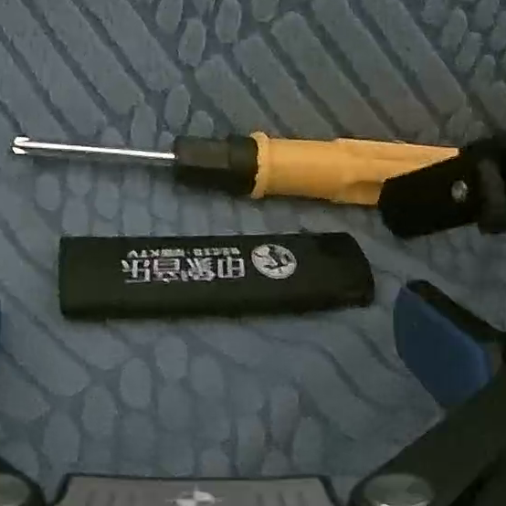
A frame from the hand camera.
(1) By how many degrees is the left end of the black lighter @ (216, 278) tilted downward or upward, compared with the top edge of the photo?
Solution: 0 deg
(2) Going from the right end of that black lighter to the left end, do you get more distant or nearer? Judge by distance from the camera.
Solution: nearer
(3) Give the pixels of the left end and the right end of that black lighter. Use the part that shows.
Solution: (57, 277) and (374, 274)
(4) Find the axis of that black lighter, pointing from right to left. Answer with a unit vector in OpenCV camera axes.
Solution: (-0.95, 0.00, -0.30)
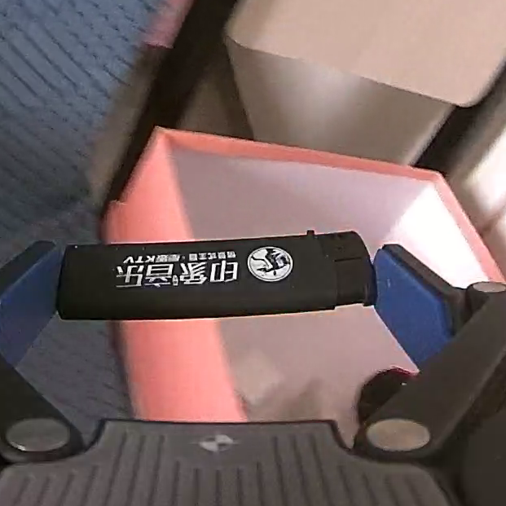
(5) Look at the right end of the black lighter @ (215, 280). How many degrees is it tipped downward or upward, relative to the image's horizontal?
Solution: 4 deg up
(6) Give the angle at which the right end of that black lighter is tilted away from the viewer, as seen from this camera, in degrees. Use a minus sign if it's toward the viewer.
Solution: 2
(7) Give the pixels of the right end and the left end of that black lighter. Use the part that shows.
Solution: (373, 266) and (56, 287)
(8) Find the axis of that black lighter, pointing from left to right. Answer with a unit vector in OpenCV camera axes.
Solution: (0.99, -0.07, 0.09)
